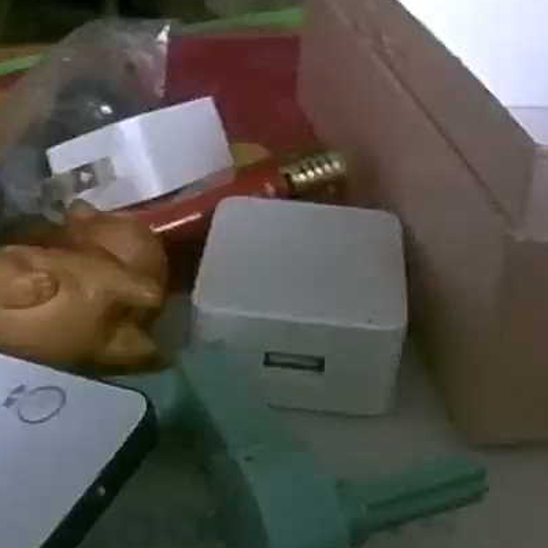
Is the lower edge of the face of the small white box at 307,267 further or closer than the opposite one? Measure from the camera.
closer

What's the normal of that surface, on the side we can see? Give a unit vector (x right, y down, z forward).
[0.07, -0.85, -0.53]

